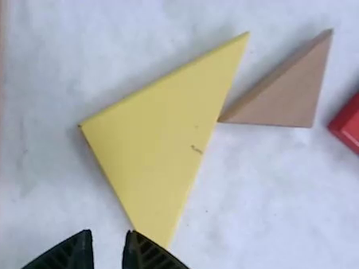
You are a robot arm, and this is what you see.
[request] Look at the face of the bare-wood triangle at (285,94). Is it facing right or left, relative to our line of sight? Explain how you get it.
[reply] Normal (right, down, forward): x=0.19, y=0.14, z=-0.97
Result: right
